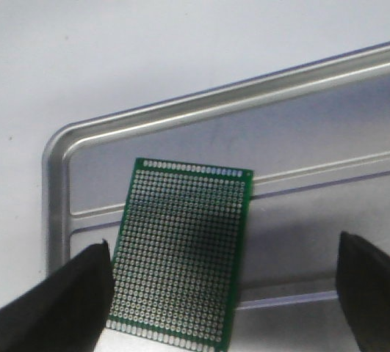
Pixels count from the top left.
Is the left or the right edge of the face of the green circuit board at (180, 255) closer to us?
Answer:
The right edge
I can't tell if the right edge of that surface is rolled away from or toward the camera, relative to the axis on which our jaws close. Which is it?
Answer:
Toward the camera
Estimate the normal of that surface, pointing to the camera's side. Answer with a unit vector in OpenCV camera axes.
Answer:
[-0.29, -0.26, -0.92]
